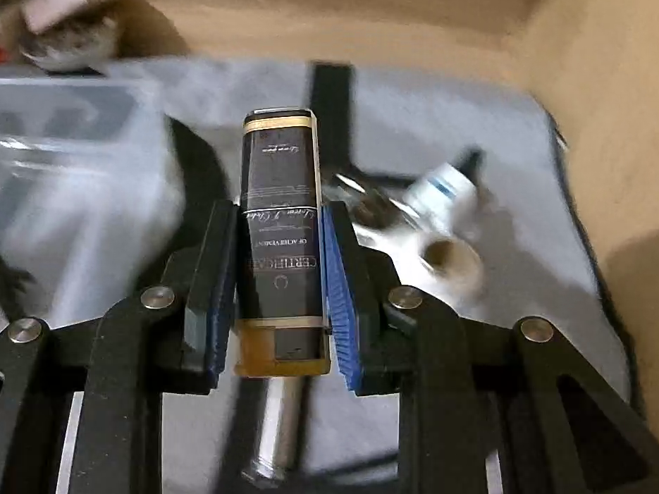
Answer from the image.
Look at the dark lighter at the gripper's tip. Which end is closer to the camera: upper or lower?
lower
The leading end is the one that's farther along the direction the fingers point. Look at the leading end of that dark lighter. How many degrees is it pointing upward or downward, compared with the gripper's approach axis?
44° up
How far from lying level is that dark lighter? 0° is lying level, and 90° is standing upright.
20°
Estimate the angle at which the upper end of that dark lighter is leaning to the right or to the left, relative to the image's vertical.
1° right
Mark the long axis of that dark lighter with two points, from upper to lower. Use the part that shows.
[283, 108] and [279, 377]
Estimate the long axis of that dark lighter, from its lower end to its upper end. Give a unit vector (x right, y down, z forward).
x=-0.03, y=-0.97, z=0.22
